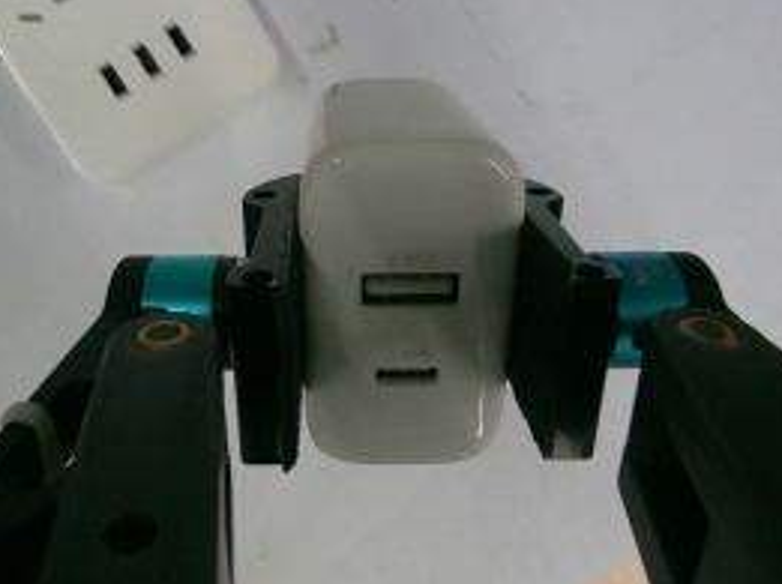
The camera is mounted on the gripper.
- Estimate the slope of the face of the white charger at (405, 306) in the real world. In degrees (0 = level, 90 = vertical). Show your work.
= Normal (right, down, forward): (0.10, 0.38, -0.92)
Up: (0.20, 0.17, -0.96)
Result: 14 deg
